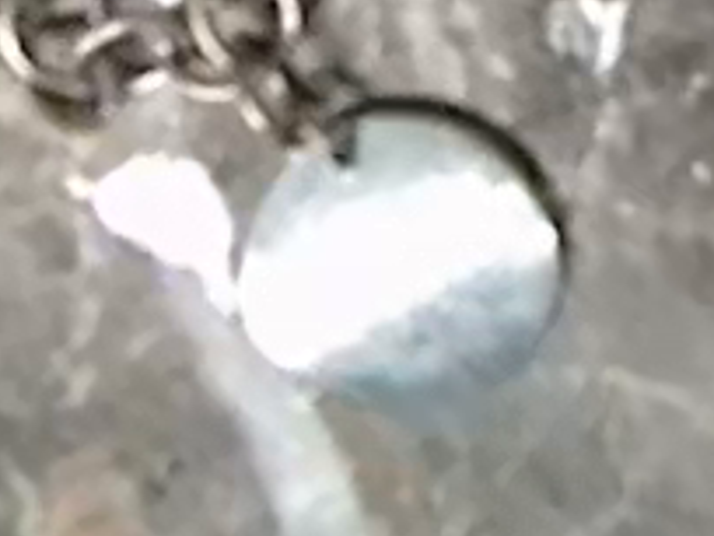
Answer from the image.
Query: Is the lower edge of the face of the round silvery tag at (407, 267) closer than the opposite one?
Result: no
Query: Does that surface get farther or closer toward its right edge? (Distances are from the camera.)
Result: closer
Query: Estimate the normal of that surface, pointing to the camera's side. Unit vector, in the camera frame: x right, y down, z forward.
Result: (-0.28, 0.50, -0.82)
